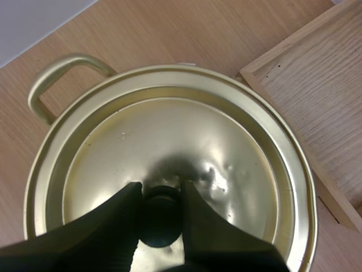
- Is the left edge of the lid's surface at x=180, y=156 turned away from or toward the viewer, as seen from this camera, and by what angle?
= 4 deg away.
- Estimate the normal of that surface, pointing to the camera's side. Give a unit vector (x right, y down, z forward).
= x=-0.07, y=-0.02, z=-1.00
